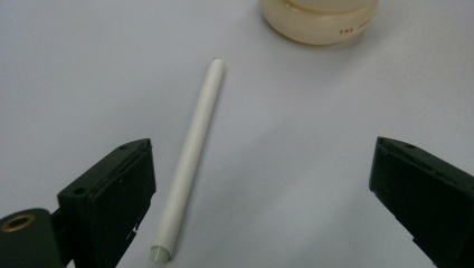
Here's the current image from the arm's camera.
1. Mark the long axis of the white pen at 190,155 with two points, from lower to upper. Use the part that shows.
158,263 and 220,59
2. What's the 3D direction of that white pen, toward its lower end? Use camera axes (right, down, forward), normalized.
(-0.21, 0.90, -0.39)
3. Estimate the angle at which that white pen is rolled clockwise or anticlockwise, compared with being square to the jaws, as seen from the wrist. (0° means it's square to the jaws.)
16 degrees clockwise
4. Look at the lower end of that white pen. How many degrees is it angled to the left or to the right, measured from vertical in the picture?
17 degrees left
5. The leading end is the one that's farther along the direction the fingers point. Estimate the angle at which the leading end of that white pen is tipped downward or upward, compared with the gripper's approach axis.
49 degrees up
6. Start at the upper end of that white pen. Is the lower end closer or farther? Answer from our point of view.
closer
